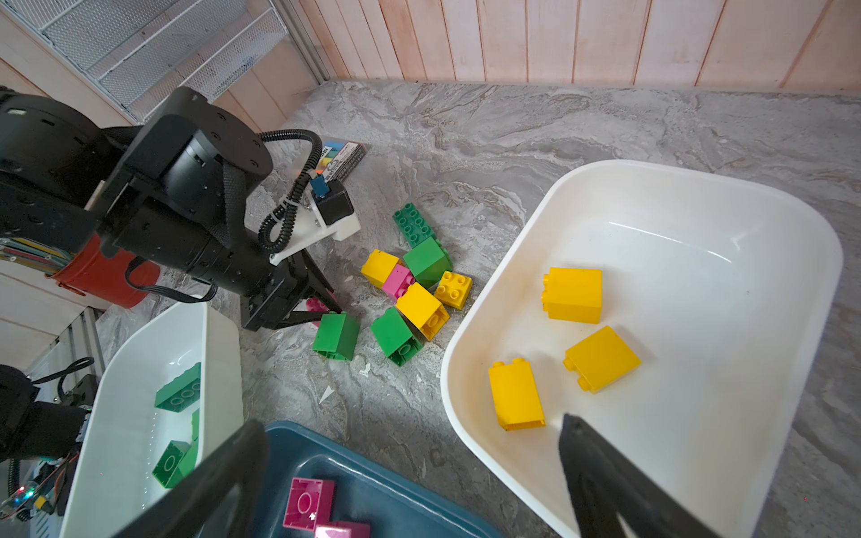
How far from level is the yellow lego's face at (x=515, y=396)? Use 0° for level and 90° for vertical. 2°
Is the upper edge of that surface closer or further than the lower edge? further
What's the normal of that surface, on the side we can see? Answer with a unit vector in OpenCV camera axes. (-0.35, -0.51, -0.79)
